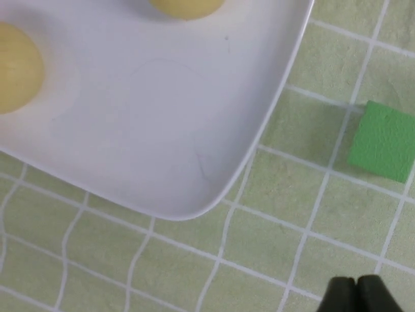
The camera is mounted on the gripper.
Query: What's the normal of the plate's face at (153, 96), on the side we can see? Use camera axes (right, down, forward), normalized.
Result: (-0.38, -0.03, -0.92)
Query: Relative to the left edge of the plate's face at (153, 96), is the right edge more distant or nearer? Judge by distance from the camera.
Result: Nearer.
